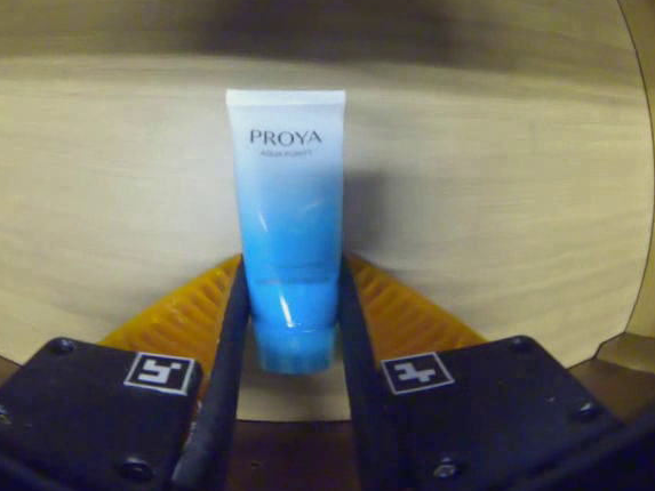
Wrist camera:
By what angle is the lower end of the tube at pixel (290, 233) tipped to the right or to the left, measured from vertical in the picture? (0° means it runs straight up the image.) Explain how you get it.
Ends: lower (295, 374); upper (287, 88)
Result: 2° to the right
